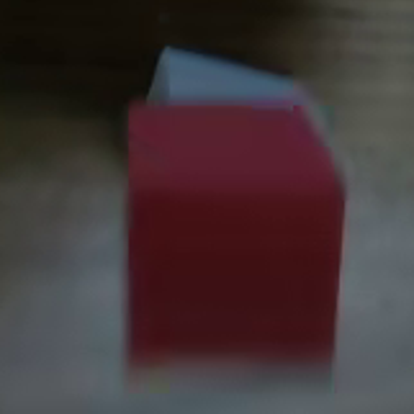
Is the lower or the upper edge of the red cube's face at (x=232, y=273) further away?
lower
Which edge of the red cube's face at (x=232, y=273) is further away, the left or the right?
right
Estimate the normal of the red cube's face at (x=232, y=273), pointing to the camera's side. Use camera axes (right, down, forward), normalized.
[0.11, 0.37, -0.92]
